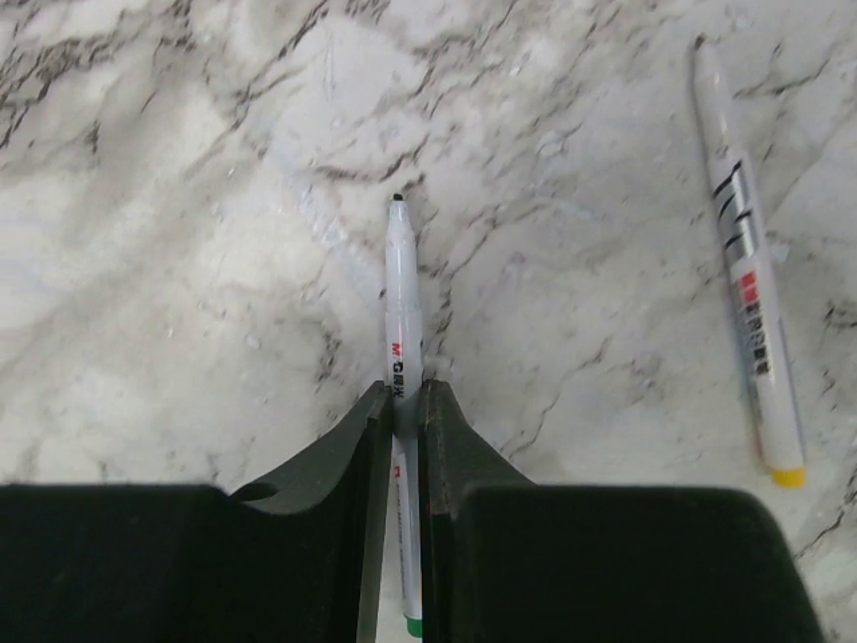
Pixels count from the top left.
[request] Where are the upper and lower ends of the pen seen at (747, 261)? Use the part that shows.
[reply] (701, 36) and (792, 486)
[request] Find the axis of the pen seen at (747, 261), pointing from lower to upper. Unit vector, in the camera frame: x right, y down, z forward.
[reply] x=-0.30, y=-0.94, z=-0.15
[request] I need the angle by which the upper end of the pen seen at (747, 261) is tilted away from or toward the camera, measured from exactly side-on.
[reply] Toward the camera by 12°.
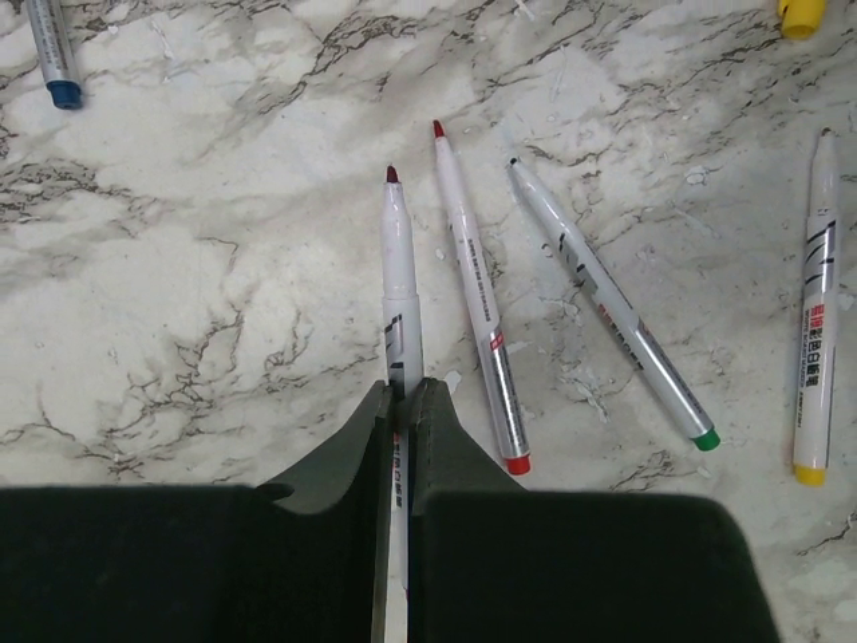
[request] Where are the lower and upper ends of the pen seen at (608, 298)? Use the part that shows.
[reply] (712, 449) and (511, 160)
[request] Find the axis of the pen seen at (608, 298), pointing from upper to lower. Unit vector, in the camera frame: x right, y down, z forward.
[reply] x=0.58, y=0.81, z=0.02
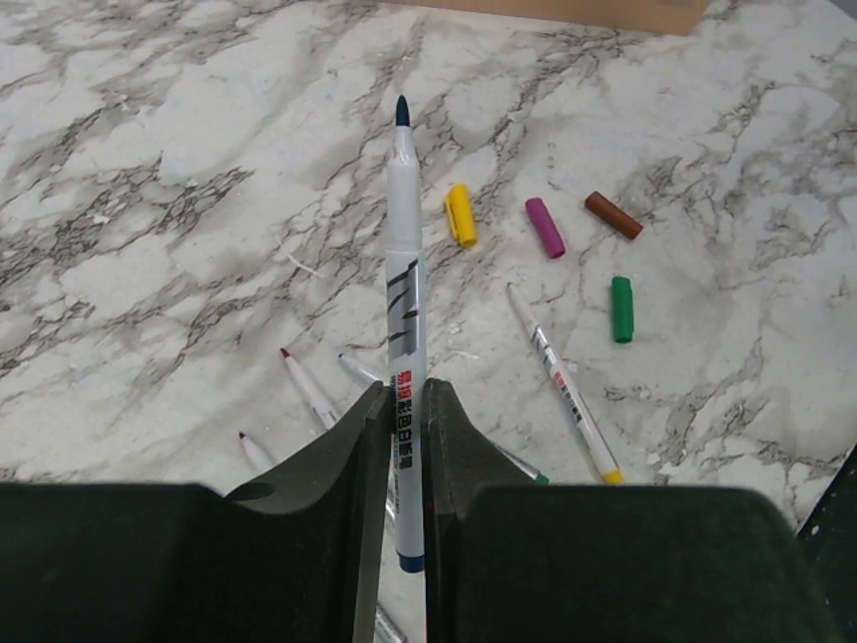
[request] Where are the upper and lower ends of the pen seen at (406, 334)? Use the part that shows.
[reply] (403, 97) and (410, 572)
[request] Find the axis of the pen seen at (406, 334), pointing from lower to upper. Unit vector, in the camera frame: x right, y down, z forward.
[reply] x=-0.01, y=-0.99, z=-0.14
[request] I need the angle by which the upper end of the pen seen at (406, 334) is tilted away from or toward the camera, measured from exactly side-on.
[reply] Toward the camera by 12°.
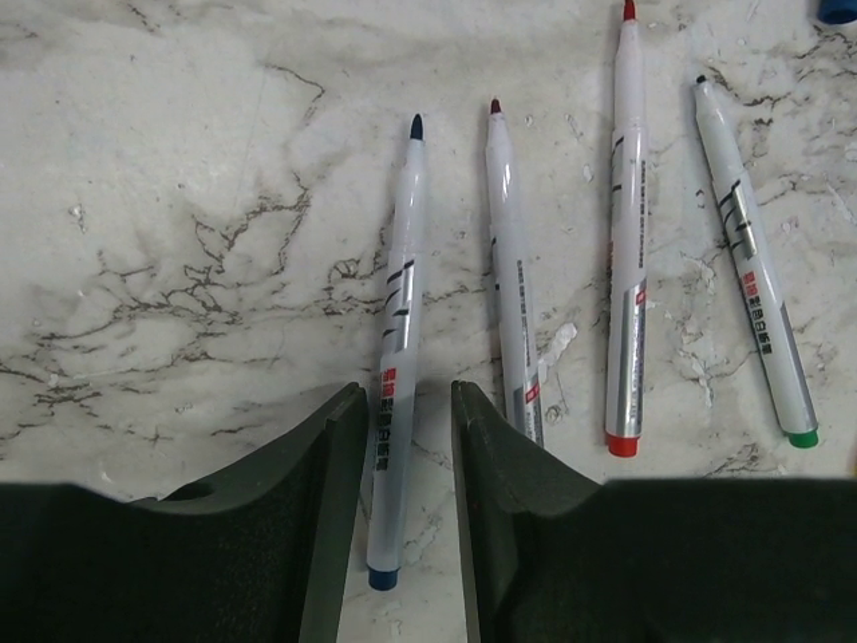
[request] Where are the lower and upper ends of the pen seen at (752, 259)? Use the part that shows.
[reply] (805, 447) and (699, 76)
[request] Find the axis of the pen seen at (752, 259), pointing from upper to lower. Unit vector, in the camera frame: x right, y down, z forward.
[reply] x=0.40, y=0.89, z=0.20
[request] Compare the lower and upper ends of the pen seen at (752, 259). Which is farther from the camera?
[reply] The lower end.
